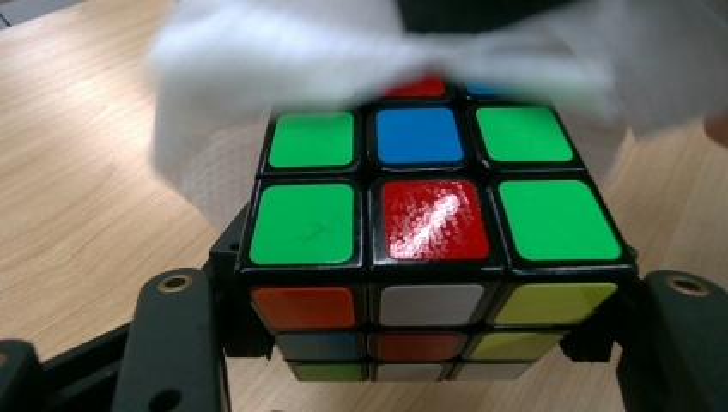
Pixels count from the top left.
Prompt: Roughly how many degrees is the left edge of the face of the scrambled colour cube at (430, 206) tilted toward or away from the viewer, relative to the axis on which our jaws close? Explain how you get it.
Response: Normal (right, down, forward): (-0.01, -0.57, -0.82)
Line between the fingertips: (1.00, 0.01, 0.00)
Result: 1 deg away

